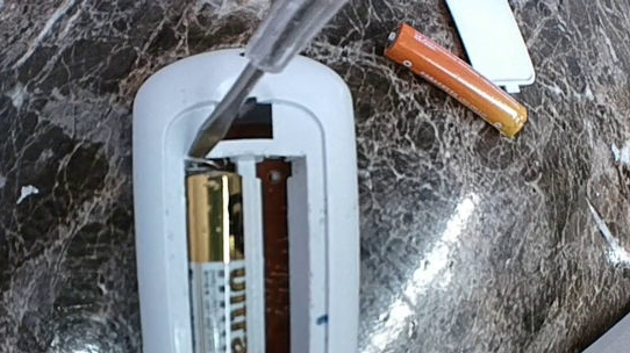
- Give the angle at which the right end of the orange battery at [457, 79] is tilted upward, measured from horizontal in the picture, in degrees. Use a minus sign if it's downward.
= -36
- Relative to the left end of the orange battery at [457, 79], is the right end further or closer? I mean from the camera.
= further
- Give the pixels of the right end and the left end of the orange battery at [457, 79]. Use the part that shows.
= [521, 128] and [390, 35]
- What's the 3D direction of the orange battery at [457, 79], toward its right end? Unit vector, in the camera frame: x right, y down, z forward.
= [0.88, 0.44, 0.19]
